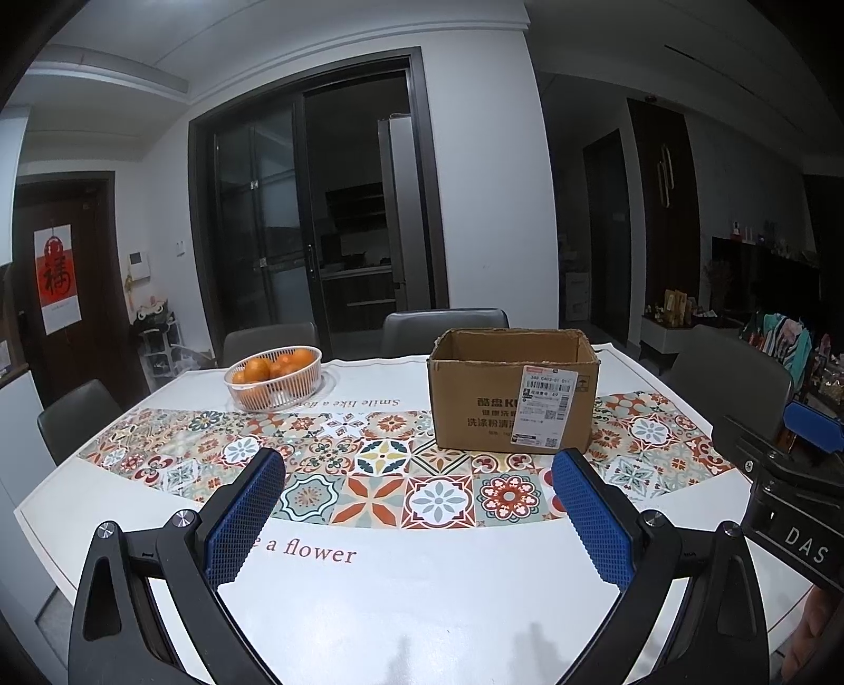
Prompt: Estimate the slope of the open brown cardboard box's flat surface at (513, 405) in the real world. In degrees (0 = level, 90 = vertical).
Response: 89°.

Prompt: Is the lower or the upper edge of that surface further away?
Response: Lower.

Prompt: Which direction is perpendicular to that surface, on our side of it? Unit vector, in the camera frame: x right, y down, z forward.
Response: [-0.28, 0.34, -0.90]

